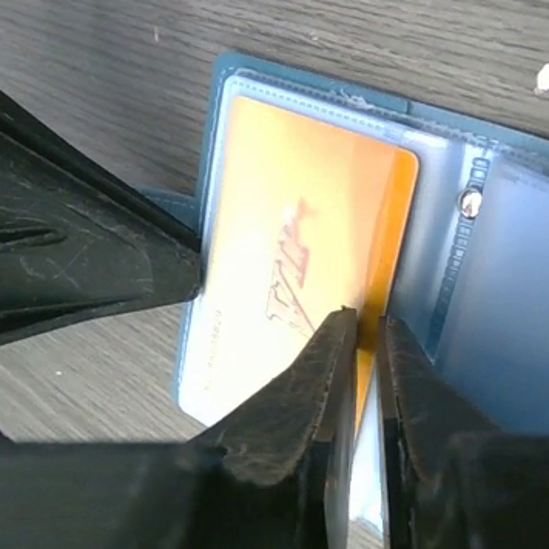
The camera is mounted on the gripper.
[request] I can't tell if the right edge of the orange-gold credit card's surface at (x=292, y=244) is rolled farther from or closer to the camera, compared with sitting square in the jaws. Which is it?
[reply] Closer.
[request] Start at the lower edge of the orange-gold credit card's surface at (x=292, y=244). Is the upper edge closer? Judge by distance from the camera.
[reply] Yes.
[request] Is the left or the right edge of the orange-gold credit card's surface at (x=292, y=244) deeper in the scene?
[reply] The left edge.
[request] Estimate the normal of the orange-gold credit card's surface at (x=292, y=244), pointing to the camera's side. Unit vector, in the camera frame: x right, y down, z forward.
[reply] [-0.66, 0.15, -0.73]
